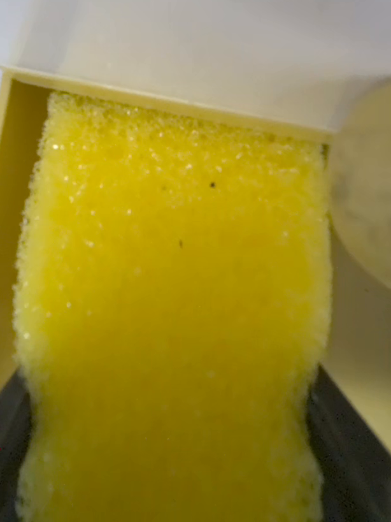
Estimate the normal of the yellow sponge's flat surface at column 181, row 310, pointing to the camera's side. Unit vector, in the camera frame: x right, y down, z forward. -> x=0.03, y=-0.19, z=-0.98
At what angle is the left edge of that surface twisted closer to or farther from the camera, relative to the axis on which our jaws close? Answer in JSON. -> {"direction": "farther", "degrees": 2}
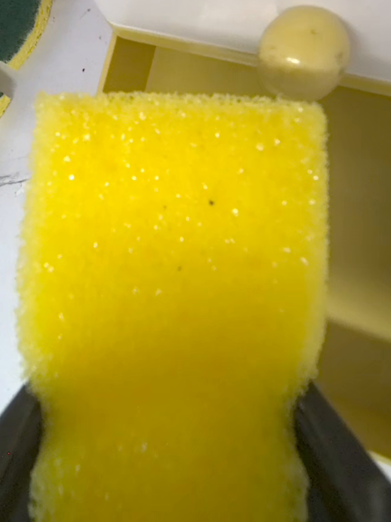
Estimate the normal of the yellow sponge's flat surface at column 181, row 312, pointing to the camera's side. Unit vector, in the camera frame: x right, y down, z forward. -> x=0.01, y=-0.05, z=-1.00
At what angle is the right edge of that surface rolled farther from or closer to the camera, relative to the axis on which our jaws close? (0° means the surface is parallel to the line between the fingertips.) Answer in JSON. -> {"direction": "closer", "degrees": 4}
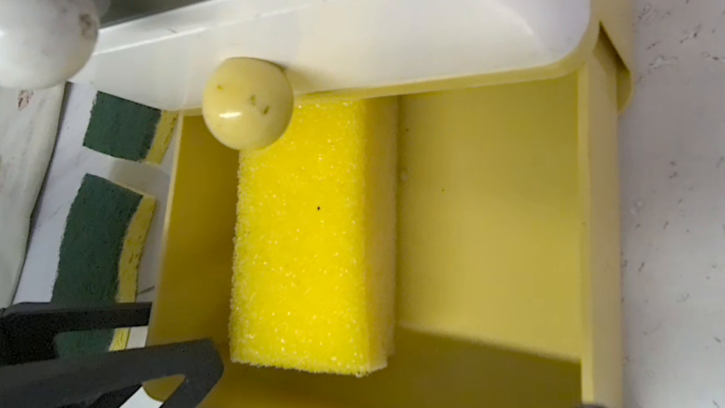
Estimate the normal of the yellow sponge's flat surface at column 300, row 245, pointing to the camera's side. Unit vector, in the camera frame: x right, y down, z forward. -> x=-0.54, y=-0.09, z=-0.84
